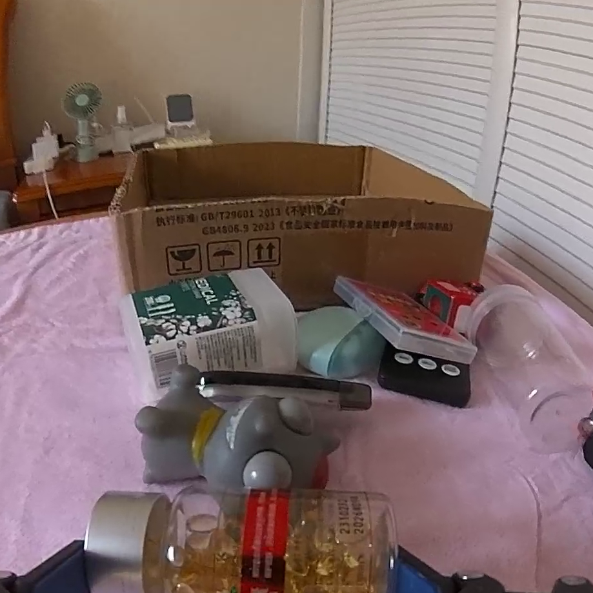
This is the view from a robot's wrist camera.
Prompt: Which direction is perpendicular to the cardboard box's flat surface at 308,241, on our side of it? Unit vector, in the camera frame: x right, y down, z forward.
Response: (0.24, 0.46, -0.86)

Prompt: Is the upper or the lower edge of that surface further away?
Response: lower

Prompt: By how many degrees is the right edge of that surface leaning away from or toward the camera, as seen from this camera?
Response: 17° away

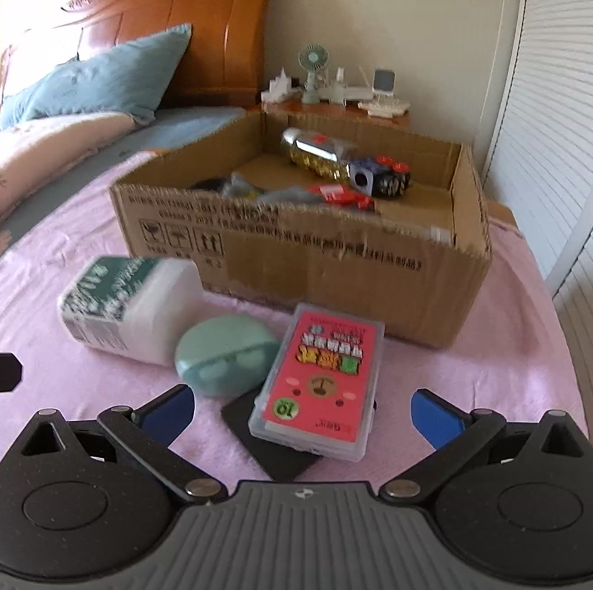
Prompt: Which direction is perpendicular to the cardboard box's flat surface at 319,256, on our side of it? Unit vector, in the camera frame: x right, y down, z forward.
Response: (-0.34, 0.63, -0.70)

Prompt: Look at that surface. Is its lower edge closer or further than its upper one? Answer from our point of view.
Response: further

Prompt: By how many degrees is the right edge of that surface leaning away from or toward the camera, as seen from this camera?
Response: 20° toward

